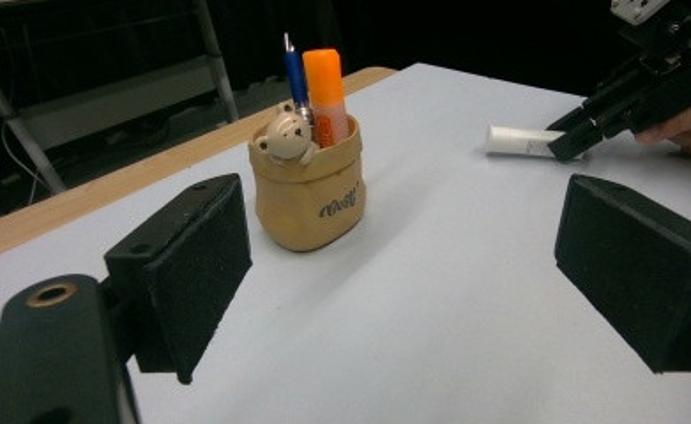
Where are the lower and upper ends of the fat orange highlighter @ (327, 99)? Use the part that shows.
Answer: (335, 145) and (319, 49)
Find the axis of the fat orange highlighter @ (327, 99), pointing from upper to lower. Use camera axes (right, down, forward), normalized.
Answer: [0.14, 0.90, 0.40]
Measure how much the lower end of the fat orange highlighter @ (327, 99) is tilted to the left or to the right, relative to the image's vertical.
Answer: right by 9 deg
